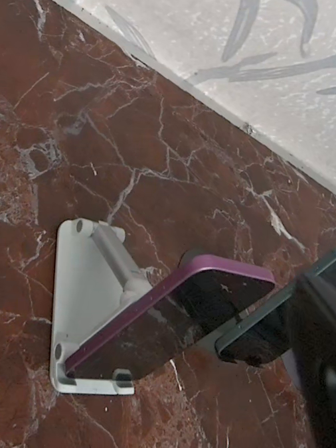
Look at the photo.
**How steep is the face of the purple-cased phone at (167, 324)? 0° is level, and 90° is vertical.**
72°

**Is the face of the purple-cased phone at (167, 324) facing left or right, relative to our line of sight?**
Right

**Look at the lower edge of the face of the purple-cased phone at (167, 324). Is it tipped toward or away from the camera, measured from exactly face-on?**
Away from the camera

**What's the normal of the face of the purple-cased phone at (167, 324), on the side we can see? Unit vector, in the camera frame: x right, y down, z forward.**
x=0.26, y=0.84, z=-0.48

